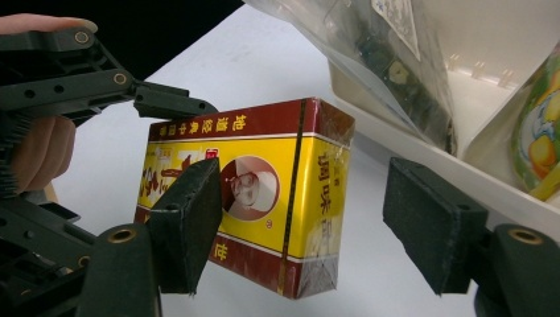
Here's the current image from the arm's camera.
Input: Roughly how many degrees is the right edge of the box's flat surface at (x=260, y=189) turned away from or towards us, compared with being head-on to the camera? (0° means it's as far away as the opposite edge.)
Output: 45 degrees towards us
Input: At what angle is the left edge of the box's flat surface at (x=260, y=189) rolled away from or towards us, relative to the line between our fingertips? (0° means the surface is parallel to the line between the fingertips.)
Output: 42 degrees away from us
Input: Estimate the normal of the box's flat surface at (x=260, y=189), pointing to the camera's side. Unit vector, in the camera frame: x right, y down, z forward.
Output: (-0.66, -0.16, -0.73)
